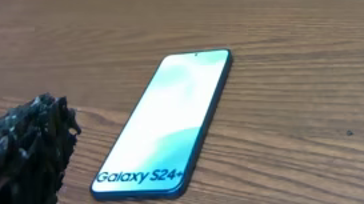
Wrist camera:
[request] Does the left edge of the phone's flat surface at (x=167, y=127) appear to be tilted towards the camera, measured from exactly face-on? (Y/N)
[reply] N
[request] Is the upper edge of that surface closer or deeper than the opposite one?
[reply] deeper
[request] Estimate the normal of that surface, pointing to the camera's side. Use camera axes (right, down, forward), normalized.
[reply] (-0.35, -0.72, -0.60)
